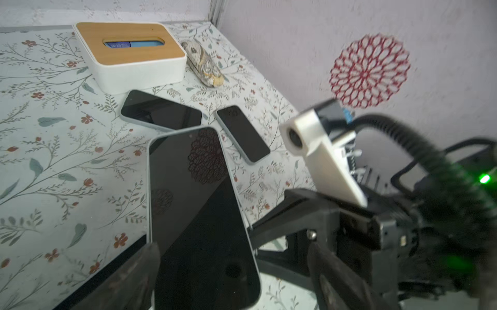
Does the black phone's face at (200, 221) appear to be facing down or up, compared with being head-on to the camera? up
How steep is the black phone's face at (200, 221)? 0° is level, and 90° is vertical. 21 degrees
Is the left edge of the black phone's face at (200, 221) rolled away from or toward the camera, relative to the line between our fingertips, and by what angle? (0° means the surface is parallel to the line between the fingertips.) toward the camera by 2 degrees
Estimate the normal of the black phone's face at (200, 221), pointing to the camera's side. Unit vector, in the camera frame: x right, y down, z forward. (0.09, -0.51, -0.85)
